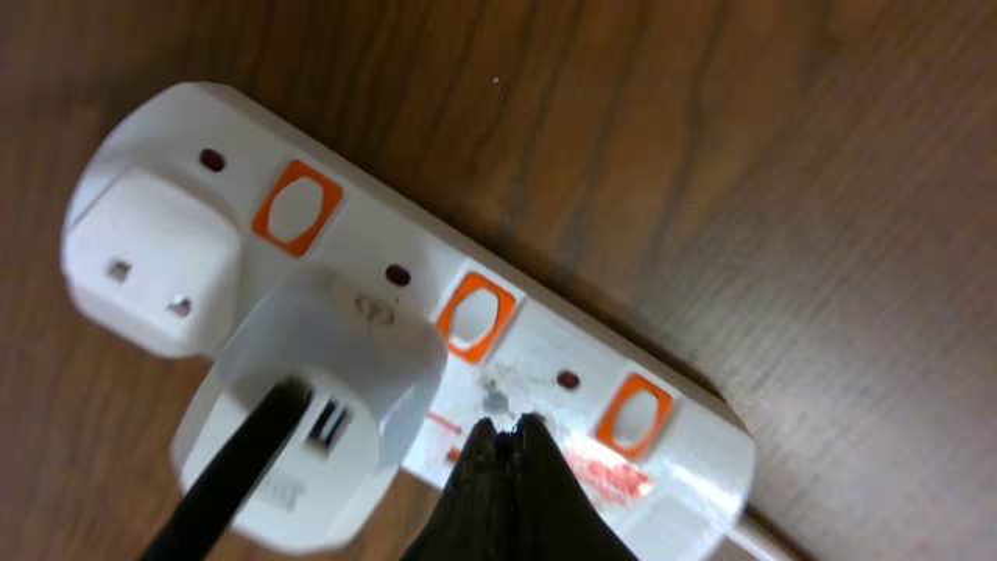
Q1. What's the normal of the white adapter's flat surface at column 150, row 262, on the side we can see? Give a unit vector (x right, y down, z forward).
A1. [-0.12, 0.31, -0.94]

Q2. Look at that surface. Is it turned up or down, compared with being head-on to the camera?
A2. Down

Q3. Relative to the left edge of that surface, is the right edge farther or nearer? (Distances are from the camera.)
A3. Nearer

